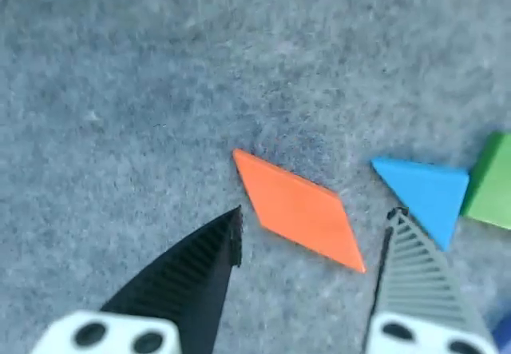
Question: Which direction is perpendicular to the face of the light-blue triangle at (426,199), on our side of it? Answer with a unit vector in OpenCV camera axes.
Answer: [-0.25, 0.32, -0.91]

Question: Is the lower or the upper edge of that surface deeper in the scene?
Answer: Lower

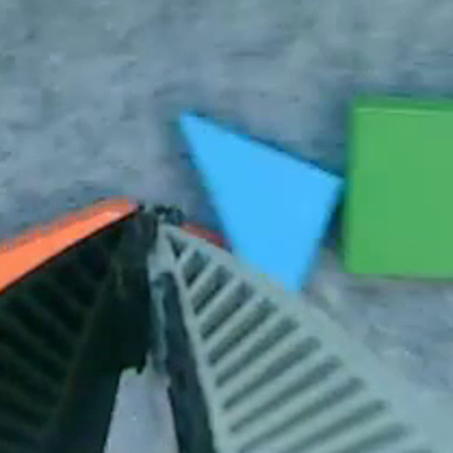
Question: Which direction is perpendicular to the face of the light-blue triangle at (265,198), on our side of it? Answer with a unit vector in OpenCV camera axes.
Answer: [0.10, 0.15, -0.98]

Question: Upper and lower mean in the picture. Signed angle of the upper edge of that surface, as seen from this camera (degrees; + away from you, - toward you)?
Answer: -7

